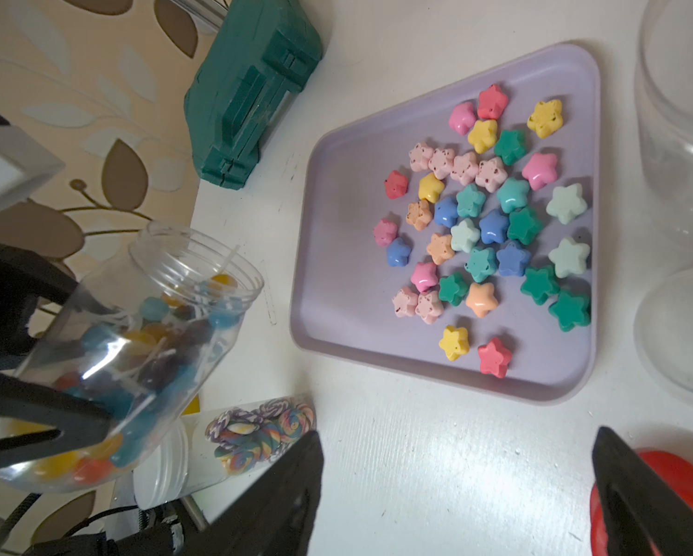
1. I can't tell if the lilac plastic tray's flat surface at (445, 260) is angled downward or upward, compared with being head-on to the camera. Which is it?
upward
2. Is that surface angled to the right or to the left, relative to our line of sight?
to the left
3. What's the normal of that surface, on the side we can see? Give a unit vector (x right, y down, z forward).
[-0.76, -0.12, -0.64]
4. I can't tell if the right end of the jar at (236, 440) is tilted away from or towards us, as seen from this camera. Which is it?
away from us
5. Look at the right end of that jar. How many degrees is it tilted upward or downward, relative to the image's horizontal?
upward by 21 deg
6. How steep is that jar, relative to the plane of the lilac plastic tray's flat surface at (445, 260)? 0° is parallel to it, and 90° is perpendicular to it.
83 deg
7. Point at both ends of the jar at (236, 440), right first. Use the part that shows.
(313, 410) and (133, 480)
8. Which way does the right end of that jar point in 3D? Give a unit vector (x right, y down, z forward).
[0.78, 0.01, 0.63]
